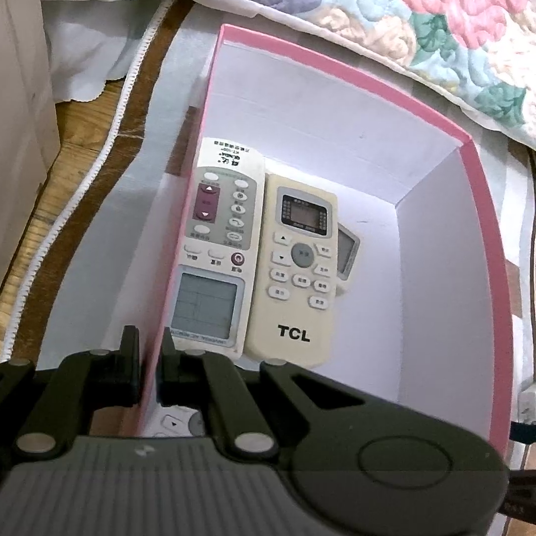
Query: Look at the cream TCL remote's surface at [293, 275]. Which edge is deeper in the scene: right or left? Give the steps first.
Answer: Normal (right, down, forward): x=0.43, y=-0.28, z=-0.86
Result: The right edge.
